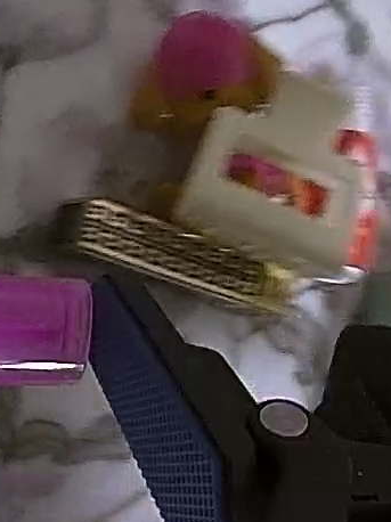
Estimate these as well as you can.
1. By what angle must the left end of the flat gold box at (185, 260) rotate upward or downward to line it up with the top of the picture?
turn it downward by 20 deg
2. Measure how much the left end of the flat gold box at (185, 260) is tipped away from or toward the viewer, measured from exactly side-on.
toward the viewer by 34 deg
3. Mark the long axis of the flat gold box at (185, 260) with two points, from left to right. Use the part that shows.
(59, 213) and (311, 305)
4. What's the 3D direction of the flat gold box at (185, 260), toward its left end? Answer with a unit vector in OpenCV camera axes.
x=-0.78, y=-0.29, z=-0.55
